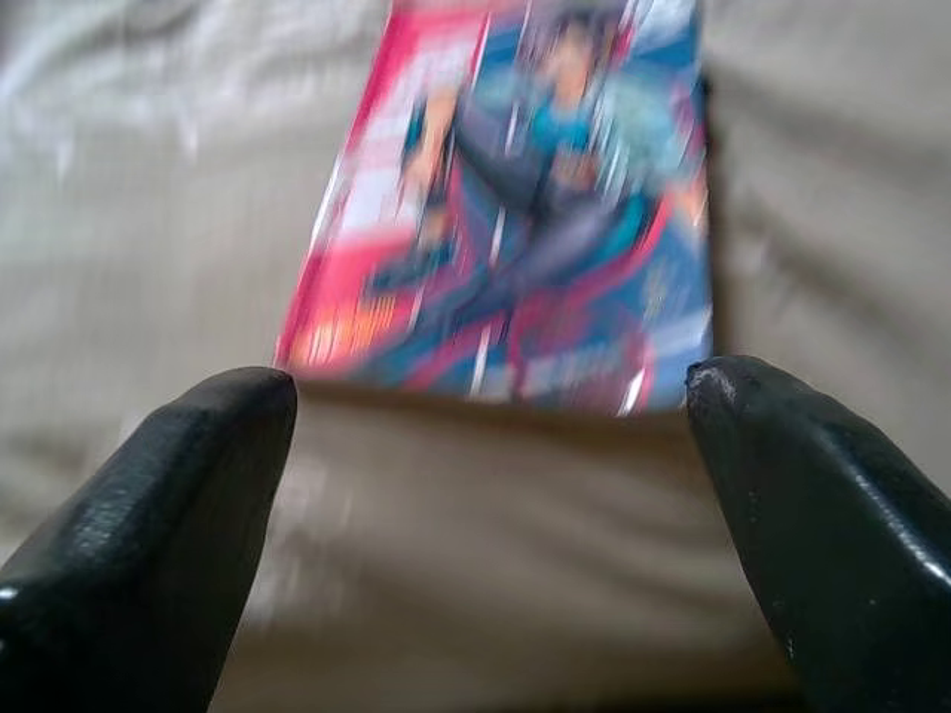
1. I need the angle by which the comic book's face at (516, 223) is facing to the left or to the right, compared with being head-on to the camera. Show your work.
Normal (right, down, forward): [-0.15, -0.38, -0.91]
Result: Left by 7 deg
